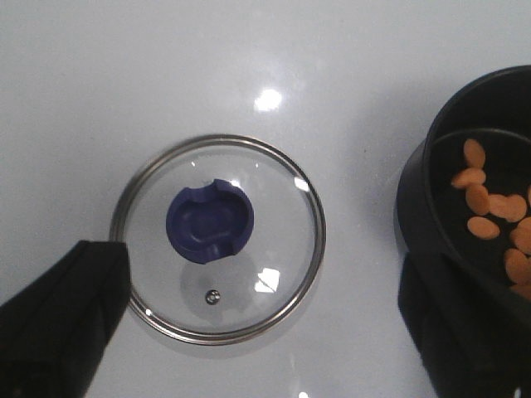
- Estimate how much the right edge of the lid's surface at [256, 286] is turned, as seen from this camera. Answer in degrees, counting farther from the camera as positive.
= -2
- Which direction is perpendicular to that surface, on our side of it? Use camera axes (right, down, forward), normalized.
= [-0.01, -0.25, -0.97]
